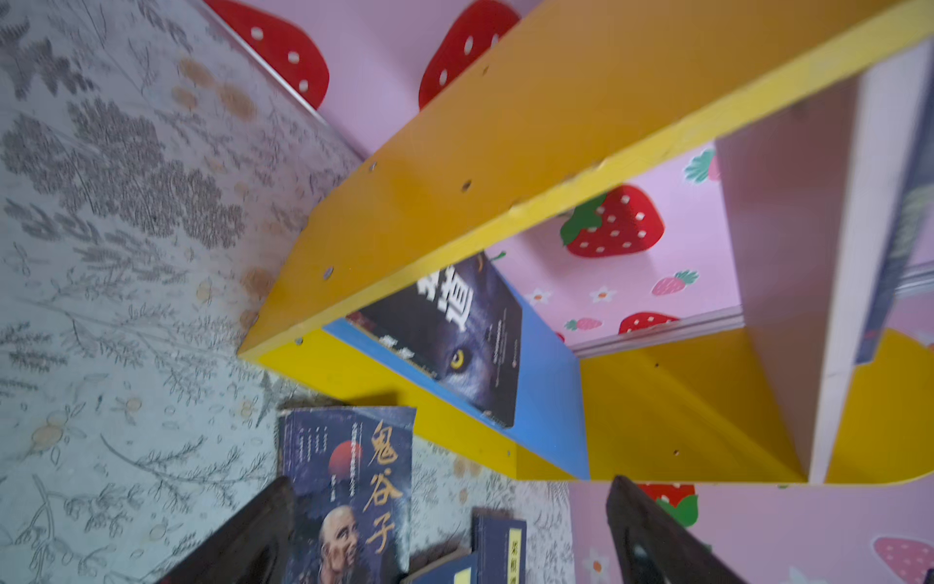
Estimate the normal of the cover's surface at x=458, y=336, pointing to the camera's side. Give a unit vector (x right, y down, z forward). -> x=0.79, y=-0.24, z=-0.56
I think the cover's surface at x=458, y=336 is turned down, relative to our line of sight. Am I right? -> No.
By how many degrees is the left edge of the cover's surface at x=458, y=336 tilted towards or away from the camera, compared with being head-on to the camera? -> Towards by 52 degrees.
